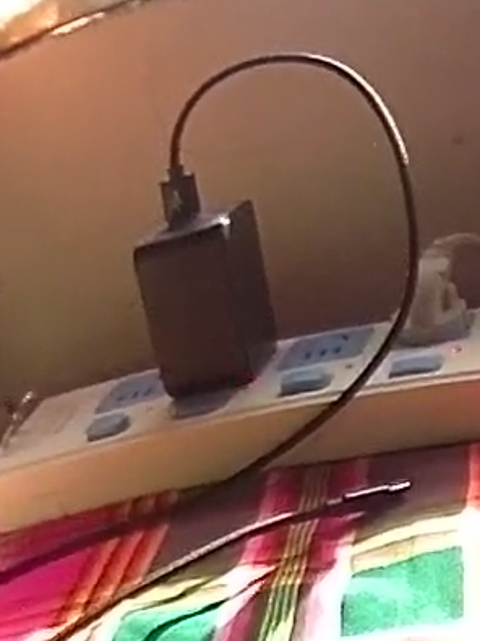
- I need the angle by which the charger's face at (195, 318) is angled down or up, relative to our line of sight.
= 21° down
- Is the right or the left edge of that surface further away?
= Left
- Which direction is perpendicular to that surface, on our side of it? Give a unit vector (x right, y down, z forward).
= [-0.20, 0.36, -0.91]
